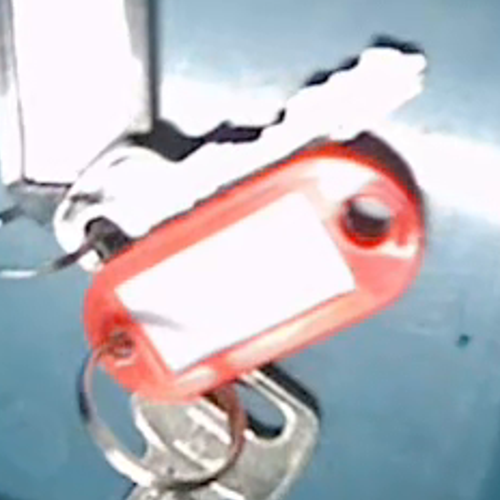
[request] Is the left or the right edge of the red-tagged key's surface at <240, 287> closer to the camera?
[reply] Right.
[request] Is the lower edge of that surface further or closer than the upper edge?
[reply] Further.
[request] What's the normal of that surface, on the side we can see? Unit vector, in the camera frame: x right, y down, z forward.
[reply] [-0.23, 0.51, -0.83]
